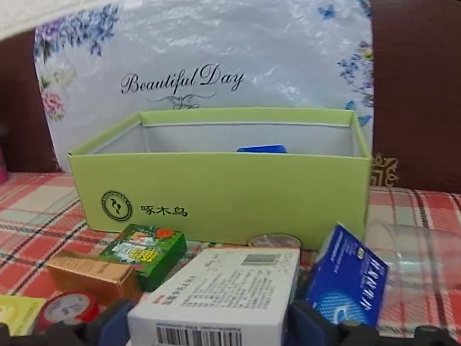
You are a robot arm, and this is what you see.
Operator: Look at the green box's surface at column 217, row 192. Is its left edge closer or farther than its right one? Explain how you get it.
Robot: Normal (right, down, forward): (-0.25, 0.41, -0.88)
Result: farther
